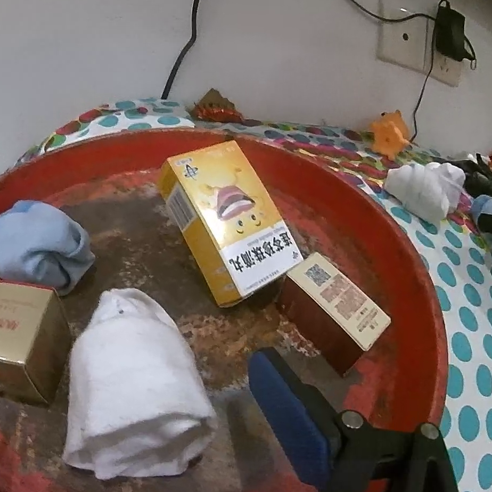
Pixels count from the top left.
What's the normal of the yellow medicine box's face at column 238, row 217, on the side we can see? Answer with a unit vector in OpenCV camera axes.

(0.45, -0.33, -0.83)

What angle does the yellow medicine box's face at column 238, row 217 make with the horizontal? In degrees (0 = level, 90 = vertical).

30°

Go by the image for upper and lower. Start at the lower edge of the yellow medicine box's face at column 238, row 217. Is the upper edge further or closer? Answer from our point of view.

further

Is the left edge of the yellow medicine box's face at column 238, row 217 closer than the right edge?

yes

